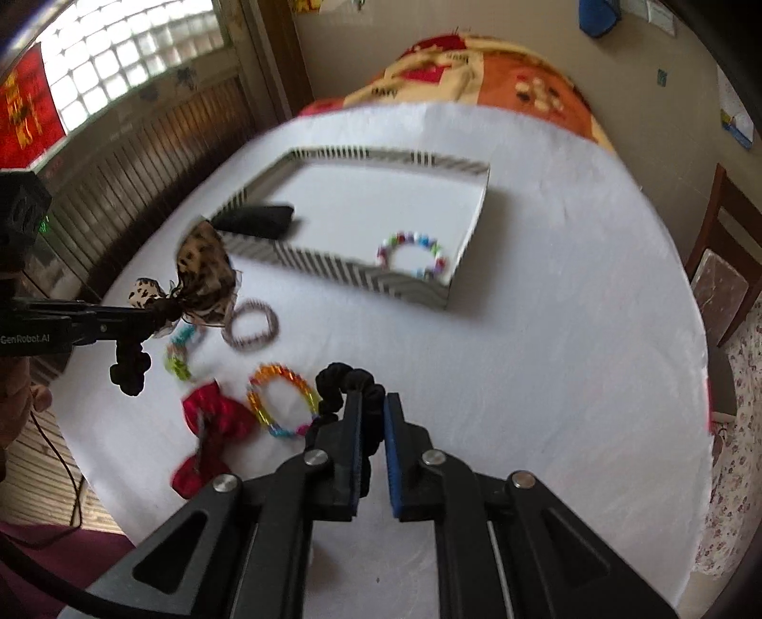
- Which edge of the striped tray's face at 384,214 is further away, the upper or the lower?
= upper
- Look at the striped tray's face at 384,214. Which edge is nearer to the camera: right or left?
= right
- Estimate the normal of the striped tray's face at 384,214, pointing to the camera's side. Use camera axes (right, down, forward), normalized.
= x=-0.11, y=-0.57, z=-0.81
